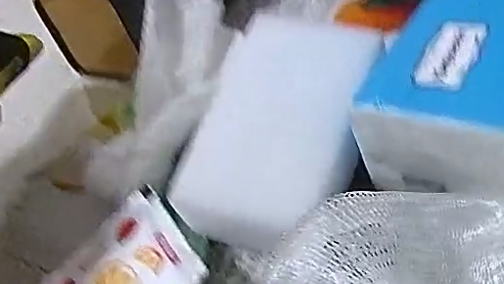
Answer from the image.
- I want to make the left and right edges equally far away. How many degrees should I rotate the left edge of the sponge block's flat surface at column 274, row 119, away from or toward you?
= Turn it 15° toward me.
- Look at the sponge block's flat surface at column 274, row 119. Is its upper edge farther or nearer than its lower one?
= Farther.
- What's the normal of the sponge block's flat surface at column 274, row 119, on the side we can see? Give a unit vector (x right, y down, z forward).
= x=-0.26, y=-0.48, z=-0.84
